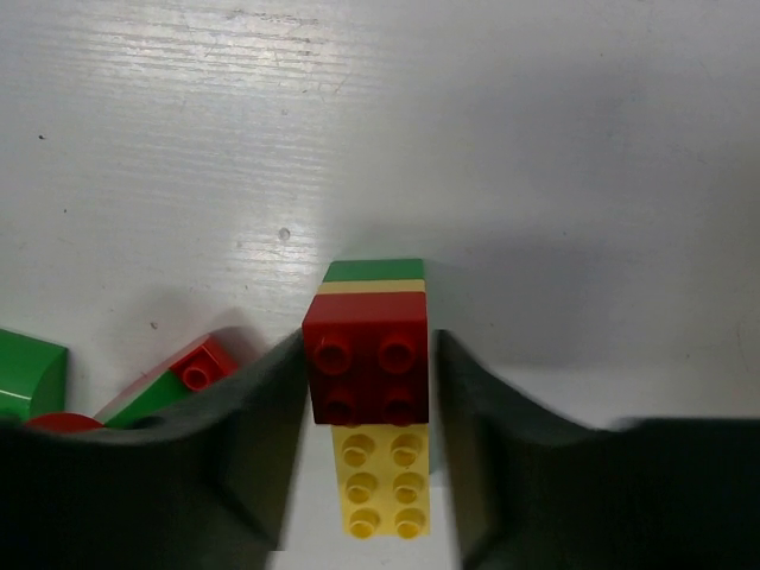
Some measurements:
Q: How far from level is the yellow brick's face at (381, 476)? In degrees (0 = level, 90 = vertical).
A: 4 deg
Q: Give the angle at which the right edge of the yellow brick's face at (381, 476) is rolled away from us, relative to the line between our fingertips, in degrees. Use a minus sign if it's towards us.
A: -2
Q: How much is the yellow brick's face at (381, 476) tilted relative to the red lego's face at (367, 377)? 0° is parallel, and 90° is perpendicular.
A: 6 deg
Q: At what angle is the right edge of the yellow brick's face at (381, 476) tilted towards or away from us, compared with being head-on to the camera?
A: towards by 6 deg
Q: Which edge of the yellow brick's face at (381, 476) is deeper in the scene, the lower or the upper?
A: lower
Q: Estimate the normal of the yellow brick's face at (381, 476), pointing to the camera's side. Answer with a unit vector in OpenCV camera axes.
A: x=-0.07, y=0.43, z=-0.90
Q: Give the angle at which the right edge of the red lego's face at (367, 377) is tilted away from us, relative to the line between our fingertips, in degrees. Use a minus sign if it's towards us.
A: -3
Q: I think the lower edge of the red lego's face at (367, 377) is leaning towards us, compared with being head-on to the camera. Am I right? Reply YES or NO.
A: NO
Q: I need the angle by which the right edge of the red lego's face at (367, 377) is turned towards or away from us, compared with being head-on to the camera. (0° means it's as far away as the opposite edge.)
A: towards by 7 deg
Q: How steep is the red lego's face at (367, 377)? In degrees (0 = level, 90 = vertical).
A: 3 deg
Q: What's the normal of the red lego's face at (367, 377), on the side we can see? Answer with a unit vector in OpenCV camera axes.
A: x=-0.08, y=0.33, z=-0.94
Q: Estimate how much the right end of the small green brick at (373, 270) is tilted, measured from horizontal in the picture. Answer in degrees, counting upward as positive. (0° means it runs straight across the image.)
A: 3
